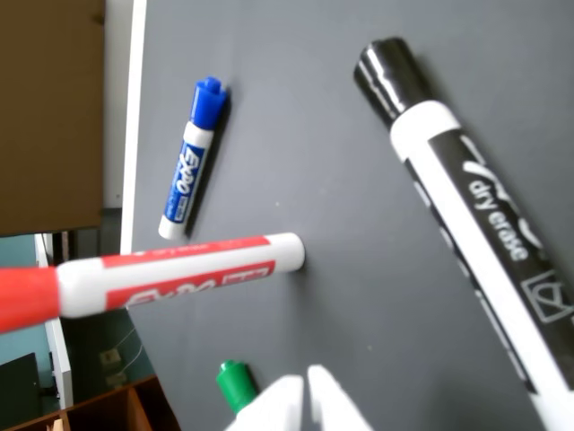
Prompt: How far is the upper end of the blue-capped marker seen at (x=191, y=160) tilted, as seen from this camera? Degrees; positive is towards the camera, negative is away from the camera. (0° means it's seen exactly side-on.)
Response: 33

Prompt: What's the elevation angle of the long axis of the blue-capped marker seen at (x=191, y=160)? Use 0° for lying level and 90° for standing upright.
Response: 1 deg

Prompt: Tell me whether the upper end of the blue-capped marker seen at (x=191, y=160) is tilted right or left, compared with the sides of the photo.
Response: right

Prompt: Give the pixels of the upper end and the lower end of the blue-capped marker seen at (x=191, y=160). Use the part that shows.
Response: (x=213, y=77) and (x=169, y=239)

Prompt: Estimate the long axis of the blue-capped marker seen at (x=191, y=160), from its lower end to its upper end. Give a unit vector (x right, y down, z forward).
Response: (0.40, -0.74, -0.55)

